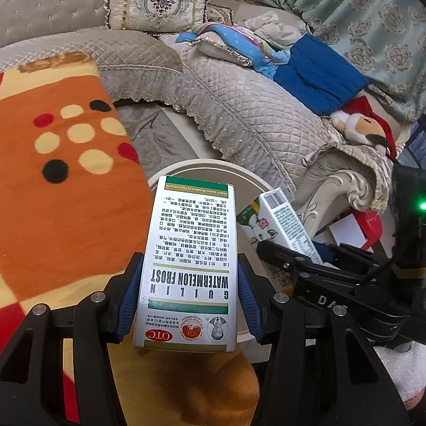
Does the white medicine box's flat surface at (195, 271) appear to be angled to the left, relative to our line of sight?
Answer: No.
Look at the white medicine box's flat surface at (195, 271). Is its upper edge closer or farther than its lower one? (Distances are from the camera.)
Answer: Farther.
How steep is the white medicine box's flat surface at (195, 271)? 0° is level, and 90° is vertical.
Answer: 9 degrees.
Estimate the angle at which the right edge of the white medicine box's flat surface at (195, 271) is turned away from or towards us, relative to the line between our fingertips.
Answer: 7 degrees away.
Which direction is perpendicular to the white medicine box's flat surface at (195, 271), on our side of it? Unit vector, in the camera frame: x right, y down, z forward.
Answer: x=0.24, y=-0.45, z=-0.86
